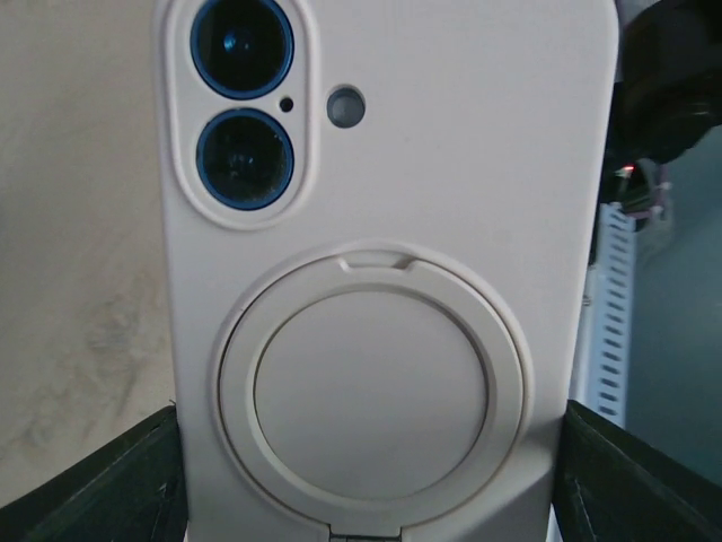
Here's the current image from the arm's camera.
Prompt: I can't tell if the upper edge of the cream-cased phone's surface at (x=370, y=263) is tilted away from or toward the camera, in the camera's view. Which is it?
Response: Toward

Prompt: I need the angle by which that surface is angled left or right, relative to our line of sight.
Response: 0°

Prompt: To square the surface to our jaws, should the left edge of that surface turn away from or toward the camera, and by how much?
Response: 0°

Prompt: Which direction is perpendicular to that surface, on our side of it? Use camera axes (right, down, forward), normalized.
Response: [-0.02, 0.21, -0.98]

